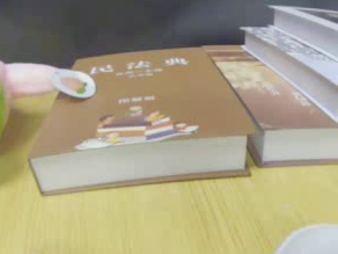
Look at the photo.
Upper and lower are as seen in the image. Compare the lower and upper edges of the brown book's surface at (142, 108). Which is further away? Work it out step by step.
Normal (right, down, forward): [-0.06, -0.87, -0.48]
Result: The upper edge.

